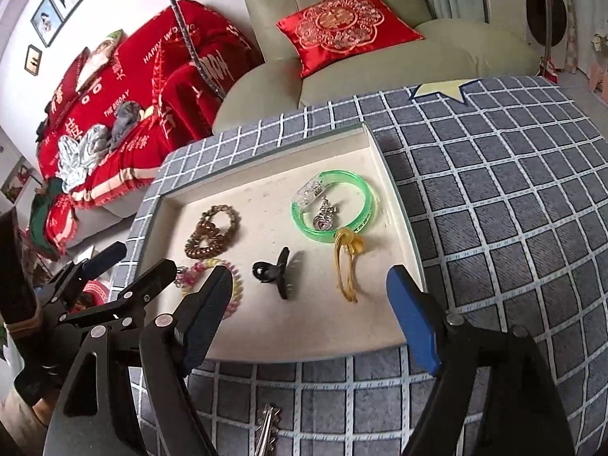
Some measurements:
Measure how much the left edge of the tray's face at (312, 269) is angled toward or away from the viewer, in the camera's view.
away by 19 degrees
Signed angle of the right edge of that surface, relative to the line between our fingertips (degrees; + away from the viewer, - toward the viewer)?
-19
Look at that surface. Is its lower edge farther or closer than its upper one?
closer
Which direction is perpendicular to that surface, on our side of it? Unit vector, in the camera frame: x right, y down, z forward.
x=-0.34, y=-0.50, z=-0.80
